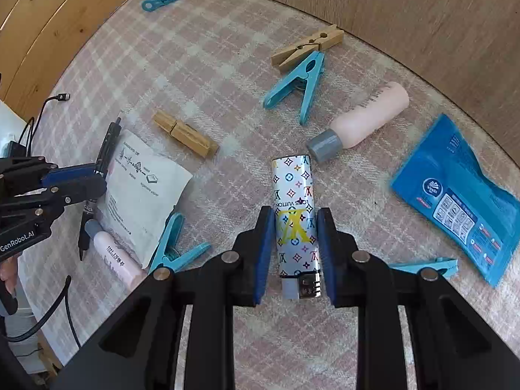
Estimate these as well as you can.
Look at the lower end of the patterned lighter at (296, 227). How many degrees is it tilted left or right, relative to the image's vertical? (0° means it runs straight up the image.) 6° right.
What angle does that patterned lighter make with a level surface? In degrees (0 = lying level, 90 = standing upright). 2°.
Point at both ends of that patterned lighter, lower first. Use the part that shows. (303, 298) and (288, 155)
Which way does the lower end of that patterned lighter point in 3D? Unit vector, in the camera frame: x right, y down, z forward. x=0.07, y=0.99, z=-0.15
